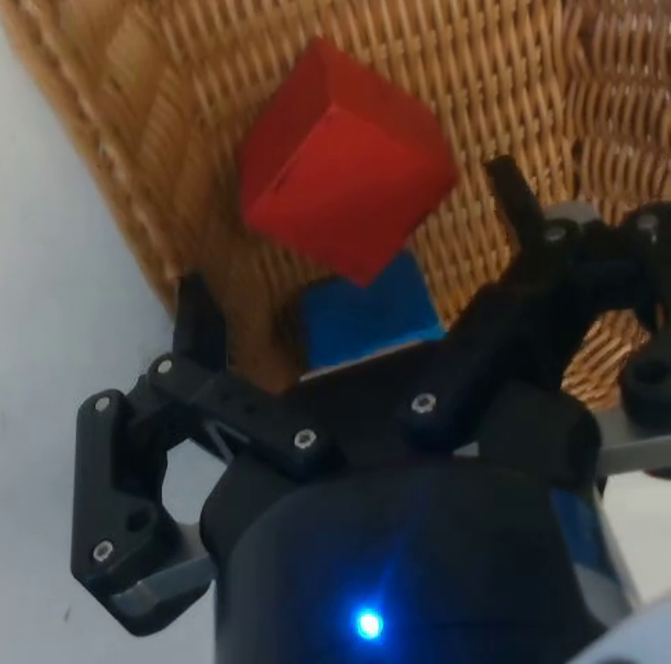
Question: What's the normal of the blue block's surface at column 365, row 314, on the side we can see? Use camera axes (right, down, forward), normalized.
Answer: x=-0.36, y=-0.68, z=-0.64

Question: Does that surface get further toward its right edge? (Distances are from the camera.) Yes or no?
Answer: no

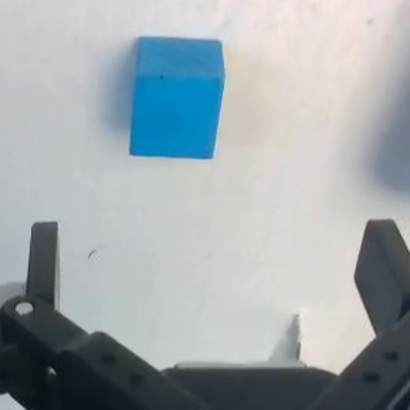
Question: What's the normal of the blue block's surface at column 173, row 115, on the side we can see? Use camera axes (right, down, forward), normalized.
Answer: x=-0.02, y=0.54, z=-0.84

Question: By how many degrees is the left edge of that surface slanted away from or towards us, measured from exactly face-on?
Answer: 3 degrees away

